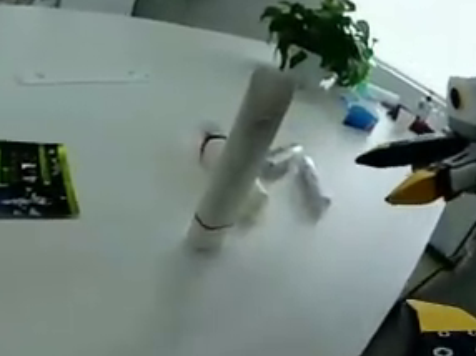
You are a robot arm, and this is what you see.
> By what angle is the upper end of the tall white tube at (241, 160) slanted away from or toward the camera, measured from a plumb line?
2 degrees away from the camera
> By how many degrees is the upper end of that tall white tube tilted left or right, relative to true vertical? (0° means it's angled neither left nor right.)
1 degree left
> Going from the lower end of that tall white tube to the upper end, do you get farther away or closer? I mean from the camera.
Closer
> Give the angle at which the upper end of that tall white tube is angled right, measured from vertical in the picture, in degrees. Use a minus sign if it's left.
24
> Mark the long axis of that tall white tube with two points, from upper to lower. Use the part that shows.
(279, 70) and (199, 249)
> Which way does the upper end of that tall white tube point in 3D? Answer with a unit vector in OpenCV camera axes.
(0.37, -0.81, -0.45)
